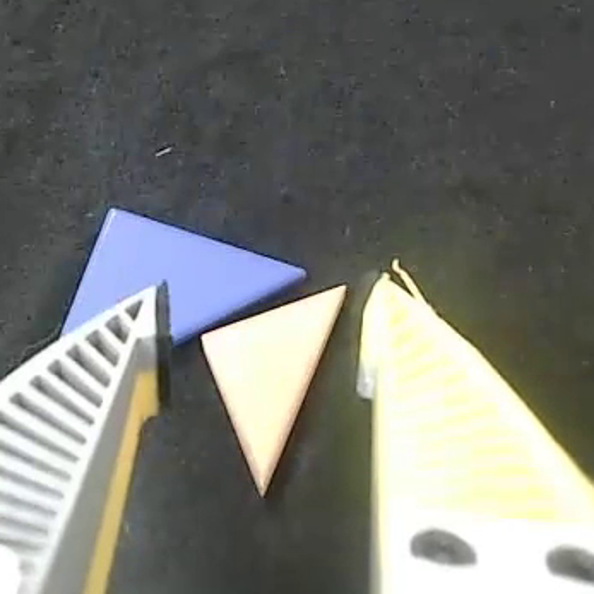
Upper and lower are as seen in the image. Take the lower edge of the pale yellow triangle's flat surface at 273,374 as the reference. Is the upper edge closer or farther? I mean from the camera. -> farther
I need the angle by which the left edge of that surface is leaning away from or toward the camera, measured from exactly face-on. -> toward by 7 degrees
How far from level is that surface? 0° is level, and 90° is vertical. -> 0 degrees
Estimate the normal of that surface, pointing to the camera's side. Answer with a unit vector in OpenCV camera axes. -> x=0.15, y=-0.33, z=-0.93
